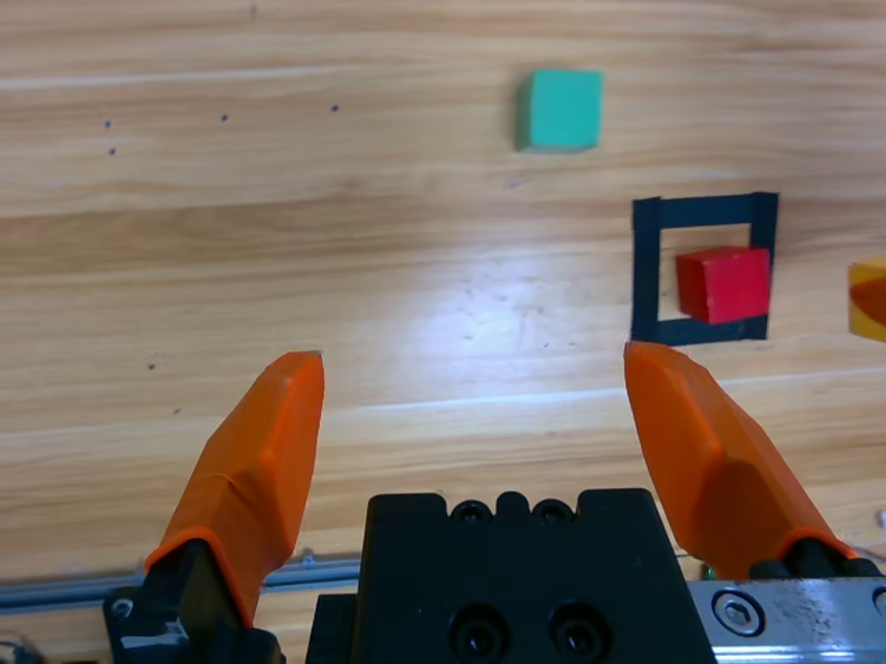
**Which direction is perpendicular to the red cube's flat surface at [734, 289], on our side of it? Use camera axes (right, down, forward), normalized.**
[0.15, 0.24, -0.96]

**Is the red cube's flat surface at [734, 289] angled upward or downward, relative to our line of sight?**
Down

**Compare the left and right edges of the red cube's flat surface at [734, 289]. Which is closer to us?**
Left

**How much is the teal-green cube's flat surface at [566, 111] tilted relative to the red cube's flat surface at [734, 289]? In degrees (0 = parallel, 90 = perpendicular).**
5 degrees

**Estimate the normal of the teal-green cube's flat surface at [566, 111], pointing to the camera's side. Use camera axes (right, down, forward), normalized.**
[0.06, 0.20, -0.98]

